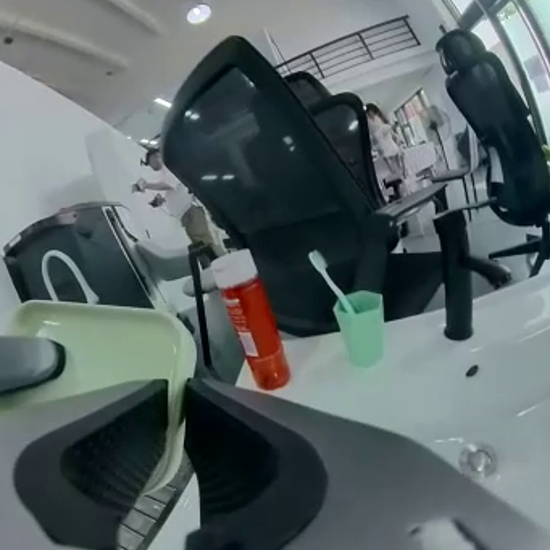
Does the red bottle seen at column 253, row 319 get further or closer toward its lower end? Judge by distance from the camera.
further
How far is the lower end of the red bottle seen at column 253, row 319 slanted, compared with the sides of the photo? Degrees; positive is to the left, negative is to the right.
-20
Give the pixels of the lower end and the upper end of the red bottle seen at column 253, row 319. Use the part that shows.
column 277, row 388 and column 228, row 255
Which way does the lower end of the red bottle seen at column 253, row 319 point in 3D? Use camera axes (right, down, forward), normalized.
[0.32, 0.90, 0.30]
